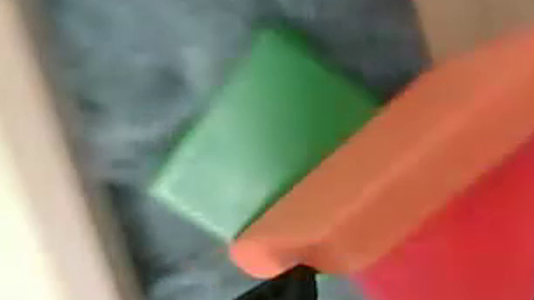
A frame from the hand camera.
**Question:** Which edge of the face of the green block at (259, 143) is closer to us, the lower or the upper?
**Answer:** the upper edge

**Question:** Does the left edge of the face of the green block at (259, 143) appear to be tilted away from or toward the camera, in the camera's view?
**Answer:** away from the camera

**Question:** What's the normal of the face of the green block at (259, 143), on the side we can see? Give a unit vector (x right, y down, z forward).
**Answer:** x=-0.16, y=0.36, z=-0.92

